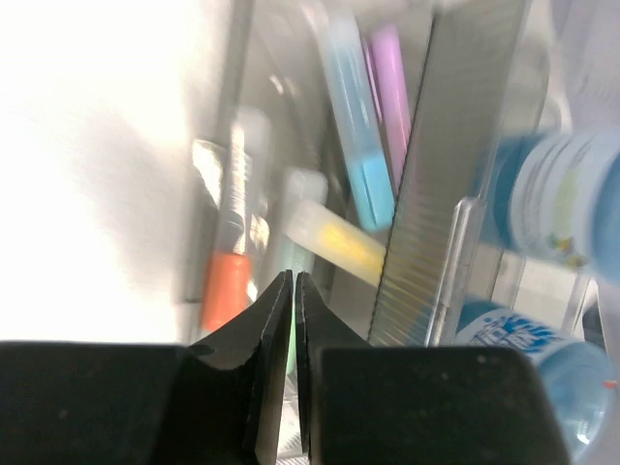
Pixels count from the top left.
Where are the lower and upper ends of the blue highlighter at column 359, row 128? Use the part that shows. column 382, row 229 and column 332, row 15
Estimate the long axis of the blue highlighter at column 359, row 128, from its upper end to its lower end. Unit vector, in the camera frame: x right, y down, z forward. (0.25, 0.96, 0.14)
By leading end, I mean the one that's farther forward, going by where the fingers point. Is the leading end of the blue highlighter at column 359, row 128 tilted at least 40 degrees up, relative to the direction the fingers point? Yes.
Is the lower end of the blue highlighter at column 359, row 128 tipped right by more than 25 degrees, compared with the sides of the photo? No.
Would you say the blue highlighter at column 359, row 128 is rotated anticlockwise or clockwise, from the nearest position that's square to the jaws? Anticlockwise.
